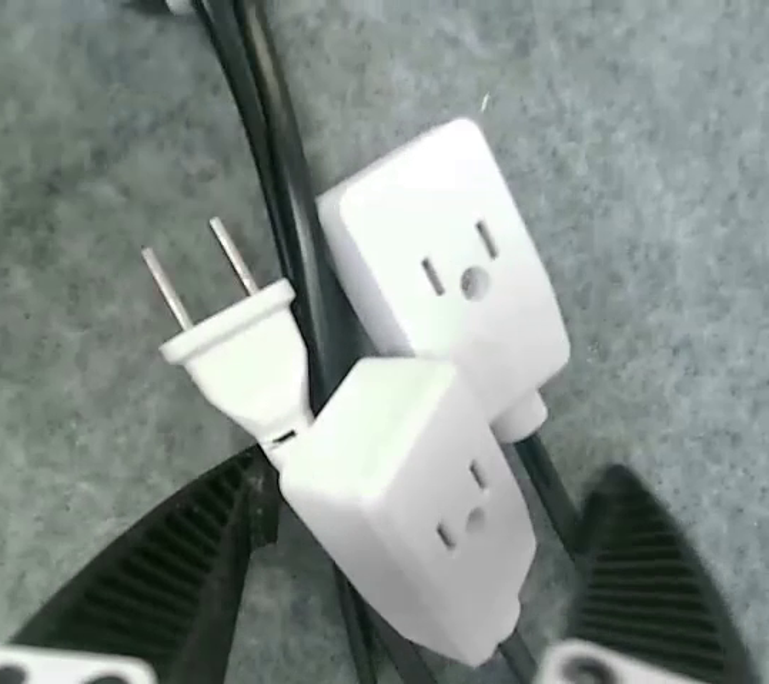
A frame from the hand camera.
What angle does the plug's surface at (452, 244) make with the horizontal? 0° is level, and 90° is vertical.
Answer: 2°
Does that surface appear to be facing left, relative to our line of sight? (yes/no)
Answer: No
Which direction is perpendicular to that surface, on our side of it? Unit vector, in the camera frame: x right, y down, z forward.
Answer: (0.41, 0.06, -0.91)
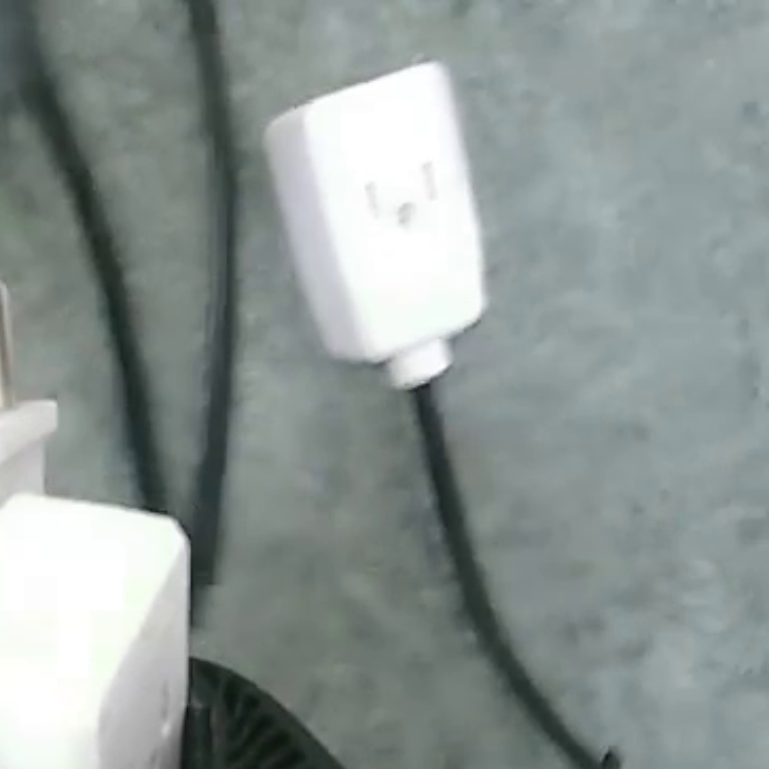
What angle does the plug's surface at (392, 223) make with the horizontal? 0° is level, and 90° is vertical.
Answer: 2°
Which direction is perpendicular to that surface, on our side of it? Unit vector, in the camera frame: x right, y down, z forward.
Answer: (0.49, 0.03, -0.87)
